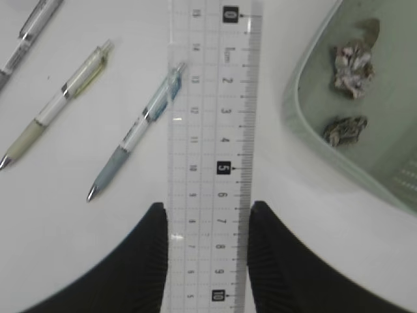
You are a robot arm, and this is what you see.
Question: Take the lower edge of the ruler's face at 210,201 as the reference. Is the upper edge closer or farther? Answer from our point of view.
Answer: closer

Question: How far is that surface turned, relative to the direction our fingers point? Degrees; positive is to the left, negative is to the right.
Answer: 0

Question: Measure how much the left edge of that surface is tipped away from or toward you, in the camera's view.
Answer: 2 degrees toward

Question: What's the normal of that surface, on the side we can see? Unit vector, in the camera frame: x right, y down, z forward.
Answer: [0.03, 0.20, -0.98]

